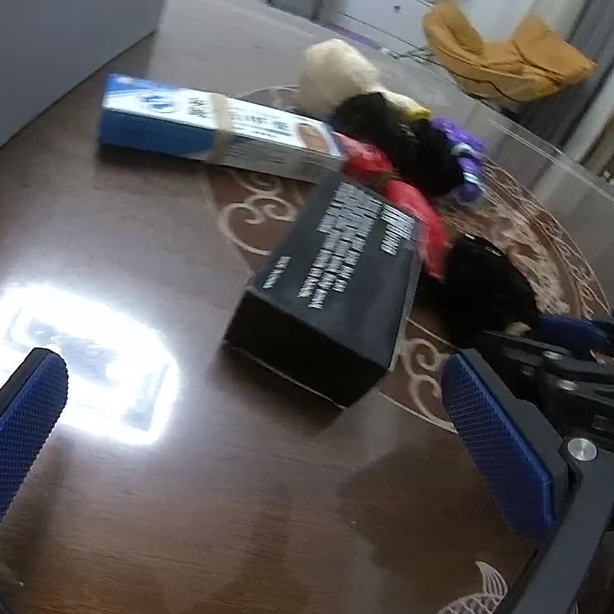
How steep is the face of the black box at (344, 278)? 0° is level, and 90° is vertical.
1 degree
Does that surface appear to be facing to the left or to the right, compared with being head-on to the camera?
to the right
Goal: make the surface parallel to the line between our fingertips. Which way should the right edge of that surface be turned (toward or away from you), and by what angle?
turn it toward me by 16 degrees
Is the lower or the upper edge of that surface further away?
the upper edge
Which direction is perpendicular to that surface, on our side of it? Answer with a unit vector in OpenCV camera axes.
(0.38, -0.57, -0.73)
